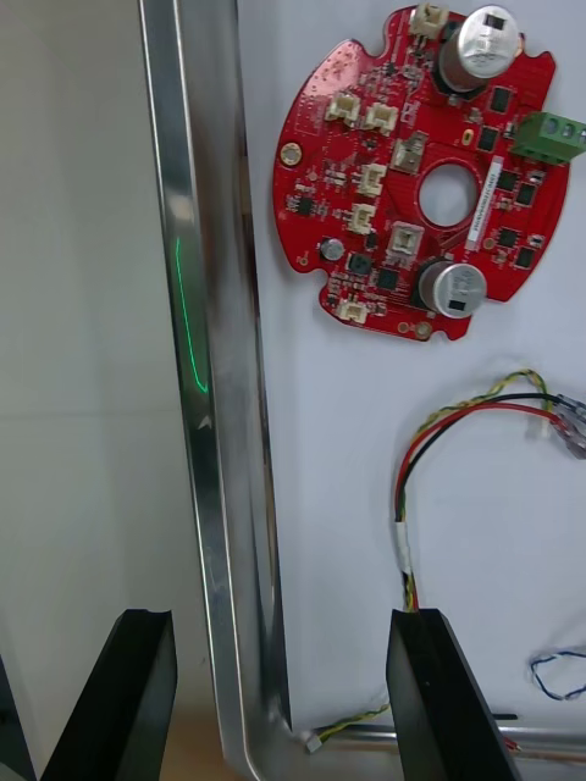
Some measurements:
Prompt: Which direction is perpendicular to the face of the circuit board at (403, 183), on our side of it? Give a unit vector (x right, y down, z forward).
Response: x=0.07, y=0.31, z=-0.95

